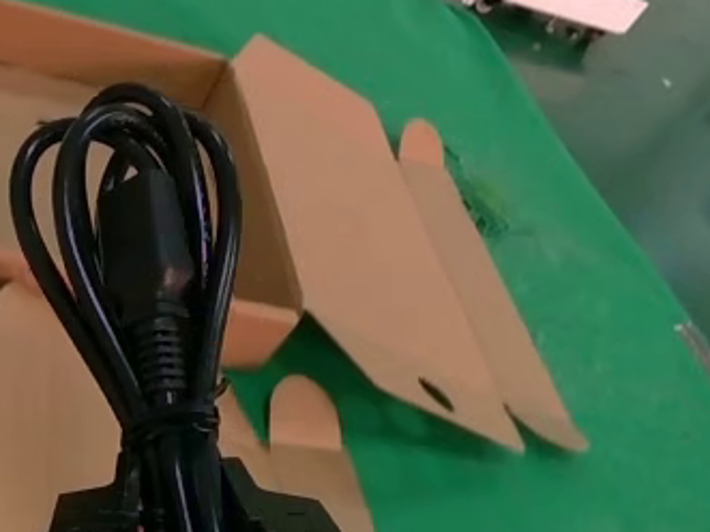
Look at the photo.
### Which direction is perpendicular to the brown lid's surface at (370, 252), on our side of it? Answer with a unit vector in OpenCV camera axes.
x=0.70, y=-0.59, z=-0.41

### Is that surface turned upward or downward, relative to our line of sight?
up

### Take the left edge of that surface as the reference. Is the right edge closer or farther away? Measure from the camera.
farther away

